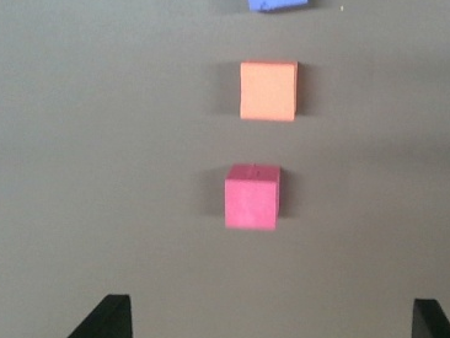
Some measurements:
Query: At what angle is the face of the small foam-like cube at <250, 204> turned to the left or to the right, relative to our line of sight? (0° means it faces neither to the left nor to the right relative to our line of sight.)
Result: 10° to the left.
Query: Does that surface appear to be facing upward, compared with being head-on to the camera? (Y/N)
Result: N
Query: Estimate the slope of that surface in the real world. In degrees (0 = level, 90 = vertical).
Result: 2°.
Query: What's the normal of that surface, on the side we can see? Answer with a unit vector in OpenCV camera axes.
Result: [-0.21, 0.29, -0.93]
